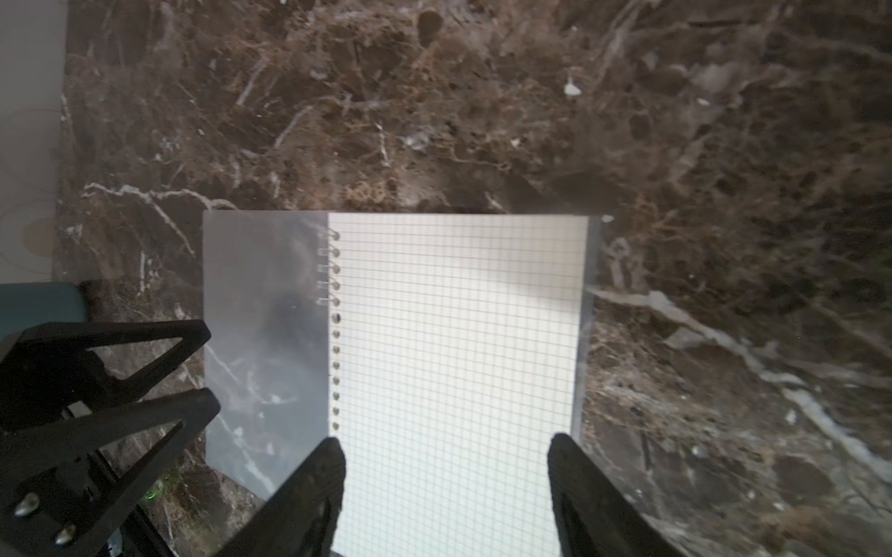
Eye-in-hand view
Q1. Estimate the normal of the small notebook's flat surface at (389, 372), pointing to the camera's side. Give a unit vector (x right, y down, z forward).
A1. [-0.41, 0.06, -0.91]

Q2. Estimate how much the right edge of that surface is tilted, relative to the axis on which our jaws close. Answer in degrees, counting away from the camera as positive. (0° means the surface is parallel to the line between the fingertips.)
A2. -24

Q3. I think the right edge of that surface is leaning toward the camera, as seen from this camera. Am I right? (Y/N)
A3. Y

